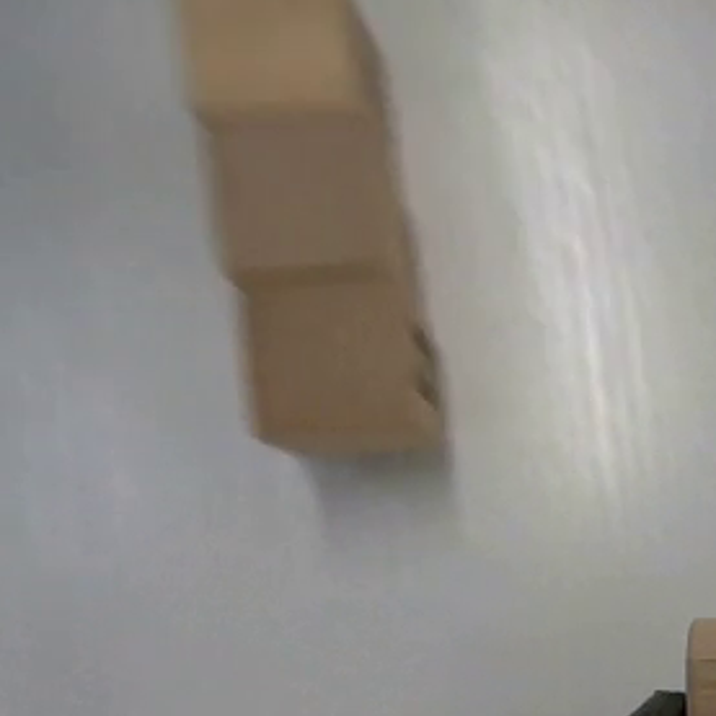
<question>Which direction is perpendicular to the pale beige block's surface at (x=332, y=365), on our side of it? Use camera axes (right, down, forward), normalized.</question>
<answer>x=-0.21, y=-0.18, z=-0.96</answer>
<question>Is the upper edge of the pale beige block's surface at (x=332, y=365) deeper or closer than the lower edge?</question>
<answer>Deeper</answer>
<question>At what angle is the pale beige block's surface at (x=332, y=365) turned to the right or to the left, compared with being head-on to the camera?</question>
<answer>13° left</answer>
